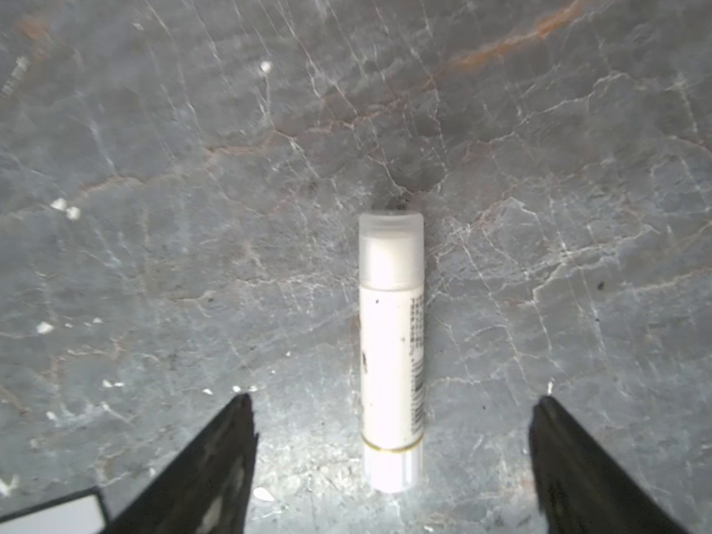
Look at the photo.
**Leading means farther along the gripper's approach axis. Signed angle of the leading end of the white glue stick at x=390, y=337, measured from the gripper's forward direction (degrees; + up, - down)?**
66

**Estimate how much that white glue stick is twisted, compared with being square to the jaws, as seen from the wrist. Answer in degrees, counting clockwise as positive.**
-1

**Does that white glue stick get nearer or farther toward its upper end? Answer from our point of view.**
nearer

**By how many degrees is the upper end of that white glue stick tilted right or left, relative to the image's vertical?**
left by 1°

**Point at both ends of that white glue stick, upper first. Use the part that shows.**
x=387, y=211 and x=393, y=492

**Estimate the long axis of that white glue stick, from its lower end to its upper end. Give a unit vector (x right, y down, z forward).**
(-0.04, -0.98, -0.21)

